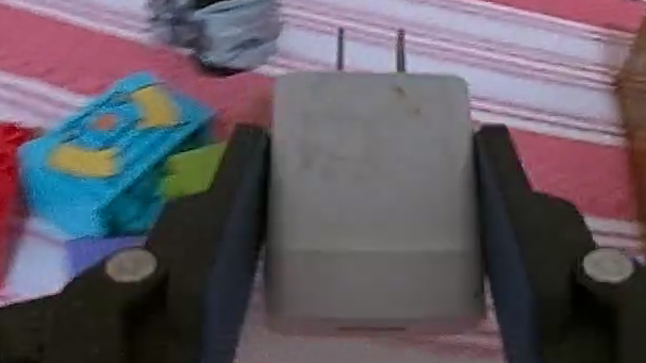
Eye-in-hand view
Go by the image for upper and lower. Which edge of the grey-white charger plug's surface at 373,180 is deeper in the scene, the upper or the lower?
The upper edge.

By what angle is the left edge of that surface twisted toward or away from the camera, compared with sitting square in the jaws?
Toward the camera by 1 degree.

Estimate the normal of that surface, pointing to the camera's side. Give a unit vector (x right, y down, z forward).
x=-0.03, y=-0.36, z=-0.93

